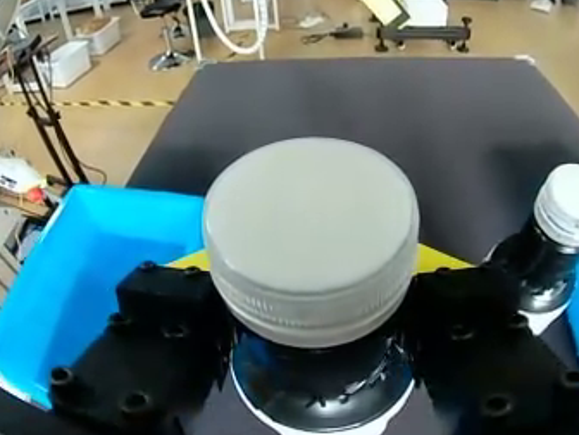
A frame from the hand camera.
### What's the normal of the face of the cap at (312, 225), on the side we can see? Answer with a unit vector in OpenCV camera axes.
x=-0.10, y=-0.51, z=-0.85

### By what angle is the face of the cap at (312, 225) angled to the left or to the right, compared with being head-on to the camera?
To the left by 3 degrees

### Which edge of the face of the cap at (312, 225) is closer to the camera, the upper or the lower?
The lower edge

